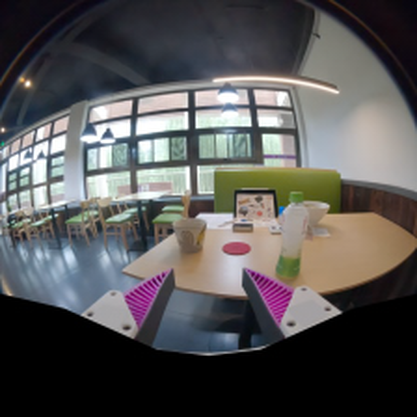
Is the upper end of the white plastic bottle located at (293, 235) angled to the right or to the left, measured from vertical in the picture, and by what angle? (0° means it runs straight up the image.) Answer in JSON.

{"direction": "right", "degrees": 7}

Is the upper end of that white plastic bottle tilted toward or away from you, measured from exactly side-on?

Toward.

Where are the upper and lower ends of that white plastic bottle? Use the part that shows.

(296, 192) and (285, 278)

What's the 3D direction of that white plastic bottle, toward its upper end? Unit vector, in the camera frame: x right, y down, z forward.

[-0.04, -0.98, -0.21]

